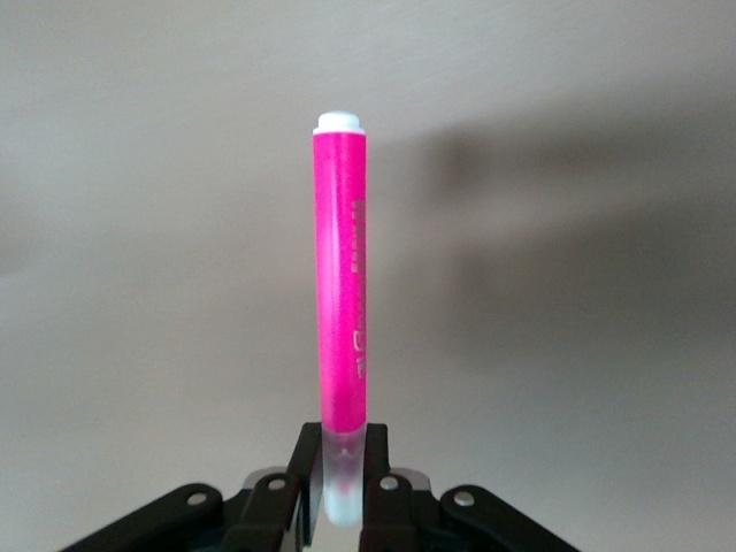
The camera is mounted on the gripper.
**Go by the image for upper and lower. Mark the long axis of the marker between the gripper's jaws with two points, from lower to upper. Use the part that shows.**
(343, 526) and (341, 112)

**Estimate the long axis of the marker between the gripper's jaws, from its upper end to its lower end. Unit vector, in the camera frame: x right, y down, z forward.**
(-0.01, 0.98, 0.18)

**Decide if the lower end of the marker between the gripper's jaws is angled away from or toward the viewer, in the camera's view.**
away

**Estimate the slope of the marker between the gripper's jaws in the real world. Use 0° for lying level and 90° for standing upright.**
15 degrees

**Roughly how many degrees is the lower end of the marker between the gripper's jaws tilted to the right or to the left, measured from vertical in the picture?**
0 degrees

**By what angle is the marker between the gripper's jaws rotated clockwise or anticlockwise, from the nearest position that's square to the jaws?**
2 degrees clockwise

